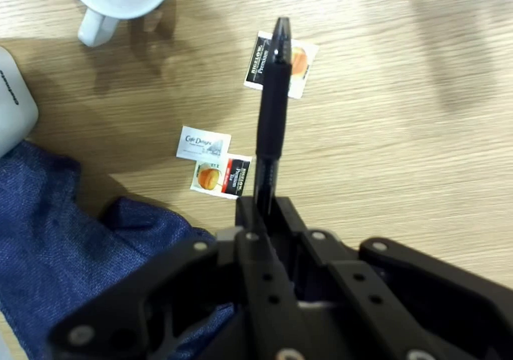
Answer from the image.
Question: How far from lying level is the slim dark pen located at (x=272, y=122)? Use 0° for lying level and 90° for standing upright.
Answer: 0°

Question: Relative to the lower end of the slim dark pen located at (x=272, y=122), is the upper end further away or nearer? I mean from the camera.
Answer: nearer

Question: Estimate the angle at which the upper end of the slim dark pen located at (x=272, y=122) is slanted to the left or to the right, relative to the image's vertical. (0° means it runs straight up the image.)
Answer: 6° right

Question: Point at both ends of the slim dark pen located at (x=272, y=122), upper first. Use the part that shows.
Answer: (x=282, y=17) and (x=263, y=218)

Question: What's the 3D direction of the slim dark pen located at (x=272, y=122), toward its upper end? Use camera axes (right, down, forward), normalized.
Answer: x=0.08, y=-0.92, z=-0.39

